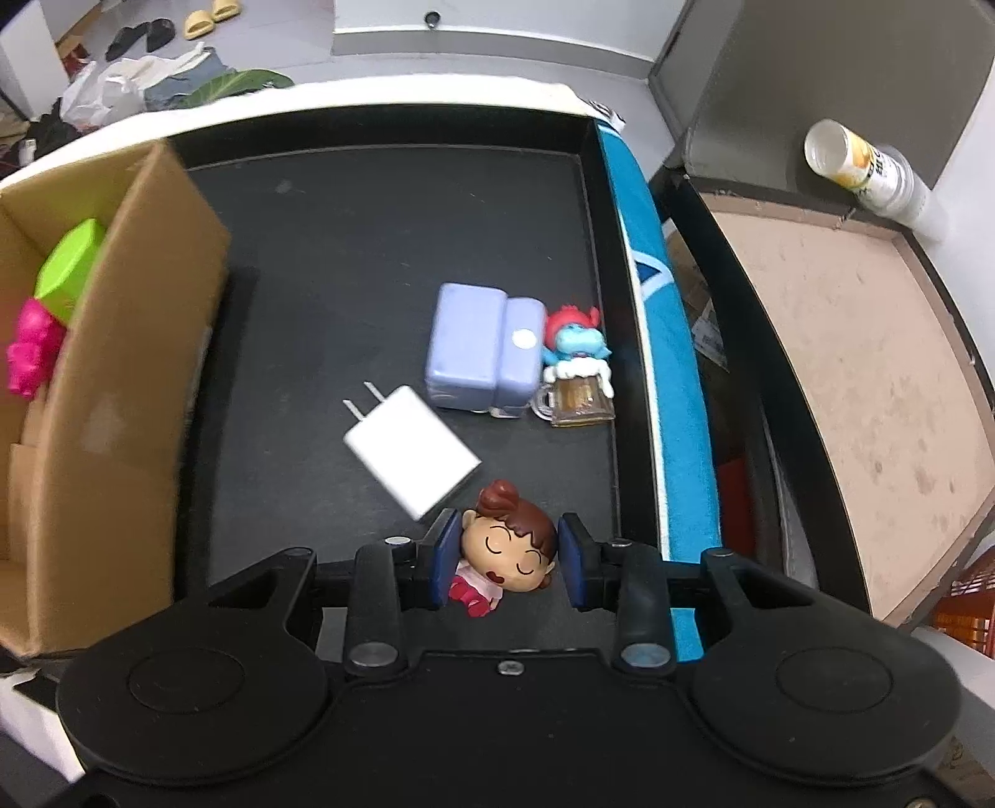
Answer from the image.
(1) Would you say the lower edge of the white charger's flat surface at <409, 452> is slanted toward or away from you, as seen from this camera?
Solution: toward
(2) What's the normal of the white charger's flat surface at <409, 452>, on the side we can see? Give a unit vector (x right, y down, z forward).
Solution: (0.09, -0.29, -0.95)
